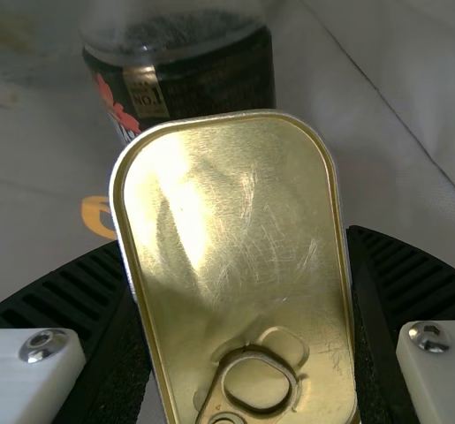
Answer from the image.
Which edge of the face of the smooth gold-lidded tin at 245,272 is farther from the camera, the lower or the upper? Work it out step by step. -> Normal (right, down, forward): x=-0.03, y=0.08, z=-1.00
Result: the lower edge
